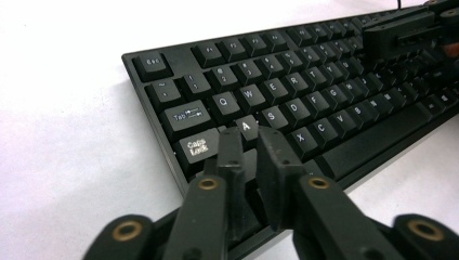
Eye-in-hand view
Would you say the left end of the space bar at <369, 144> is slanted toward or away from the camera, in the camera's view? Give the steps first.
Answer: Ends: left <323, 171>; right <422, 112>
Axis, right to left (right, down, forward): x=-0.84, y=0.32, z=-0.43
Result: Toward.
